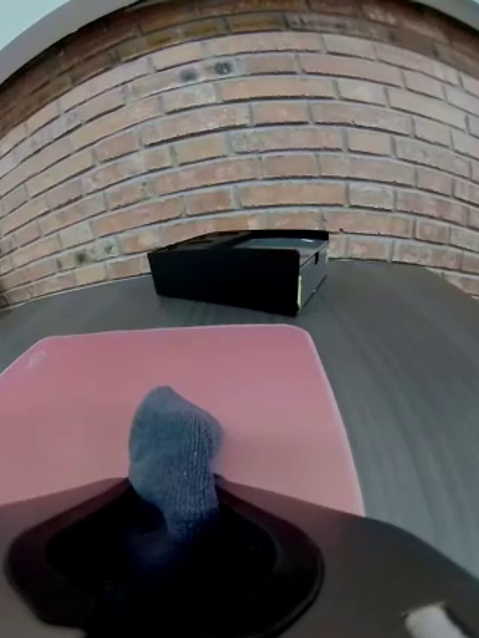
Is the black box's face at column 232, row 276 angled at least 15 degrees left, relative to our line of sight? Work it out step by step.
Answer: Normal (right, down, forward): x=-0.47, y=0.41, z=-0.78
Result: Yes
